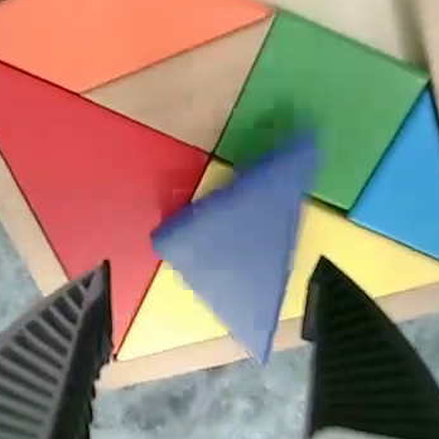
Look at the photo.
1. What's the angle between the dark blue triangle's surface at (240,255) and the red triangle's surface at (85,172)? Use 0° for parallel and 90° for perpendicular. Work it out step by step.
Normal (right, down, forward): (-0.16, 0.36, -0.92)
Other normal: (-0.06, 0.45, -0.89)
Result: 8°
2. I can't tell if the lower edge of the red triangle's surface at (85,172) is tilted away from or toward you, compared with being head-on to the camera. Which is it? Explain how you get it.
Normal (right, down, forward): (-0.06, 0.45, -0.89)
Result: away from me
